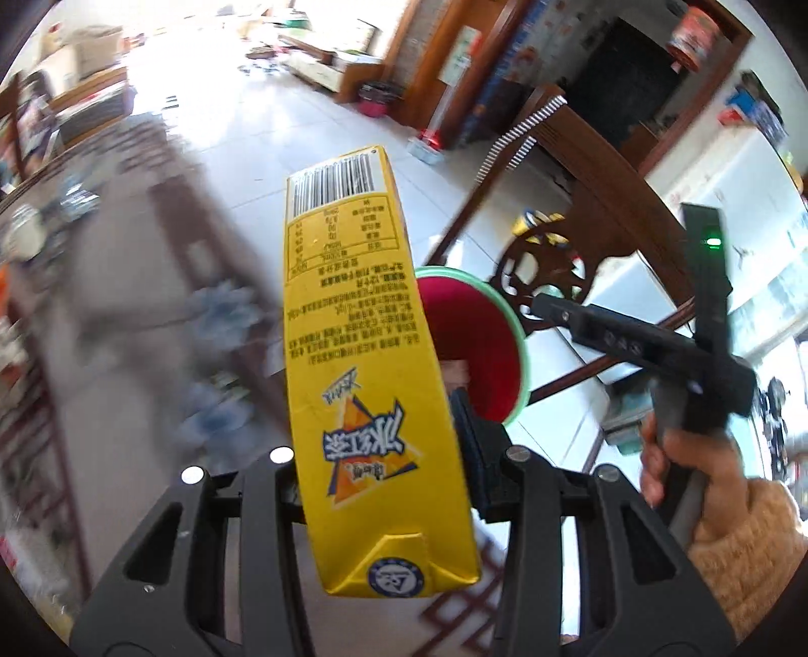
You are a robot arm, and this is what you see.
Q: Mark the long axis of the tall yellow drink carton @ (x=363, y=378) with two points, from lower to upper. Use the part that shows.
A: (x=403, y=601) and (x=341, y=148)
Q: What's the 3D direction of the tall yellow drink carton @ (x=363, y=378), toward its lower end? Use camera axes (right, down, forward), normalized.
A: (0.17, 0.92, -0.35)
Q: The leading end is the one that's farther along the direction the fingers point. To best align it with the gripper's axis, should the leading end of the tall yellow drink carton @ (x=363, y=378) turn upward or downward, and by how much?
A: turn it downward by 52 deg
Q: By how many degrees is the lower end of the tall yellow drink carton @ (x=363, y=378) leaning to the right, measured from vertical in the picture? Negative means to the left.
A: 8
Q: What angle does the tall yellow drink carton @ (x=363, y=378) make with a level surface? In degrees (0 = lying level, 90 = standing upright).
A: 4 deg
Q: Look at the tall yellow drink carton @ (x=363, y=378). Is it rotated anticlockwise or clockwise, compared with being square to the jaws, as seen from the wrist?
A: anticlockwise
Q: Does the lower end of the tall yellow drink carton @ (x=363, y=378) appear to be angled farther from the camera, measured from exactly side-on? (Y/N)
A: N
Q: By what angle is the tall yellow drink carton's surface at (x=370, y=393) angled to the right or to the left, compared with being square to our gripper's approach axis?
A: to the left by 9 deg
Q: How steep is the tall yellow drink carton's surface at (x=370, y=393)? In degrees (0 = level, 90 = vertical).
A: 27 deg
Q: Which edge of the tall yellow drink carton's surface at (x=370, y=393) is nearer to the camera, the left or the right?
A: the right edge
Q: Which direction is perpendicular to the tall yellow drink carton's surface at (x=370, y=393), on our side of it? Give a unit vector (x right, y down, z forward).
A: (-0.11, -0.33, -0.94)
